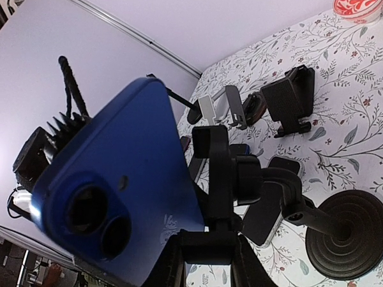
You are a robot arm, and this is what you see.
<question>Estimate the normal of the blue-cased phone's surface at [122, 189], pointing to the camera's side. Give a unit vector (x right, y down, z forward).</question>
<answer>x=0.91, y=0.12, z=-0.39</answer>
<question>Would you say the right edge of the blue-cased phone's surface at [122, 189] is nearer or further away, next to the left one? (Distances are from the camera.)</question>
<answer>further away</answer>
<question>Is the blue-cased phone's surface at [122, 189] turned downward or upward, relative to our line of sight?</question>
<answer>down</answer>
